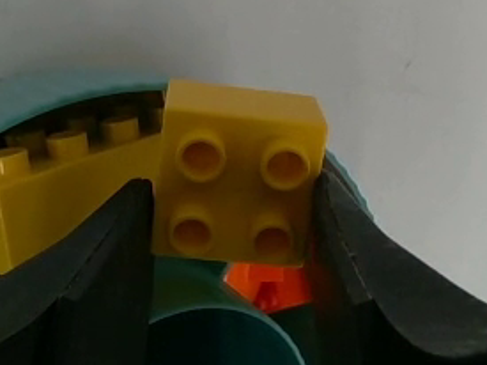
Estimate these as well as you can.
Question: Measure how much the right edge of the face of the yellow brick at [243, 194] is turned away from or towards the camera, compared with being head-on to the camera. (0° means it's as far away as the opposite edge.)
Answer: Away from the camera by 2°.

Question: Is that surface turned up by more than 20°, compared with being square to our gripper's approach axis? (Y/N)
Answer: Y

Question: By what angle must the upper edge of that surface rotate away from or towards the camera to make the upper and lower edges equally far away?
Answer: Turn it away from the camera by 27°.

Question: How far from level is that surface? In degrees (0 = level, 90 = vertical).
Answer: 29°.

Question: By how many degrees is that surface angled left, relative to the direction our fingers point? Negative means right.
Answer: -3

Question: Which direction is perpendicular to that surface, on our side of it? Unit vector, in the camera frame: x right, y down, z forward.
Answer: [0.02, 0.44, -0.90]

